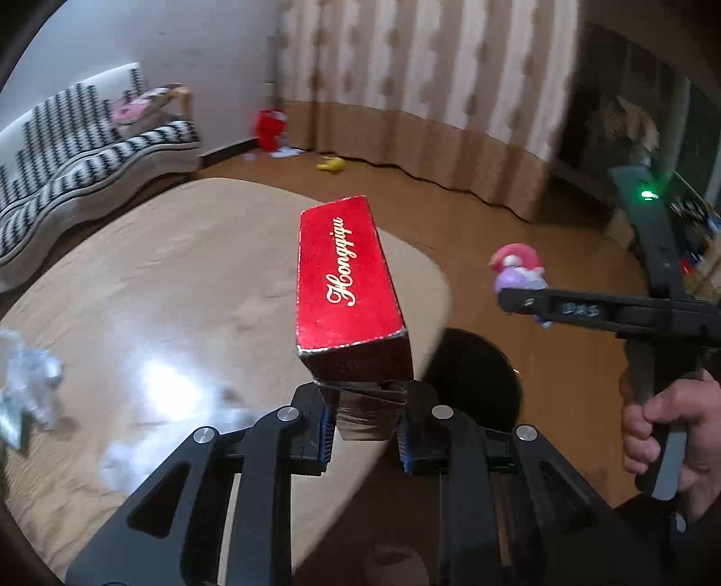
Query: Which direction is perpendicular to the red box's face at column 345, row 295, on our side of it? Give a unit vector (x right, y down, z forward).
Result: x=-0.16, y=-0.62, z=-0.77
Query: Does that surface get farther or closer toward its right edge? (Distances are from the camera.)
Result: Closer
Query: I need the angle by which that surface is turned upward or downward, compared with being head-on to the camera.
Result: Up by 39°
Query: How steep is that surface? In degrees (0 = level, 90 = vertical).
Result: 16°
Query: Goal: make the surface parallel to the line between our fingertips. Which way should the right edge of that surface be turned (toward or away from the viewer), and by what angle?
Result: Turn it away from the viewer by 10°
